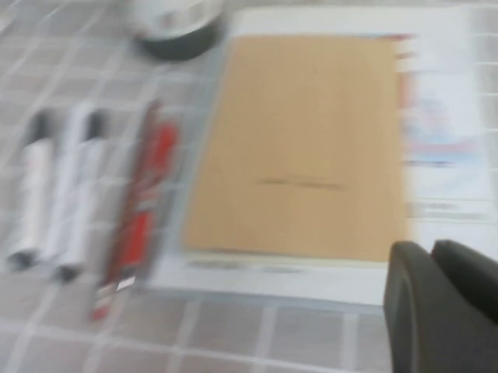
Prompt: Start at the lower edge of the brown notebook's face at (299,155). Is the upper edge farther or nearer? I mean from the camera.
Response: Farther.

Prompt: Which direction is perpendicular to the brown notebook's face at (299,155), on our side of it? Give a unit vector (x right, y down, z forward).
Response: (0.03, -0.60, -0.80)

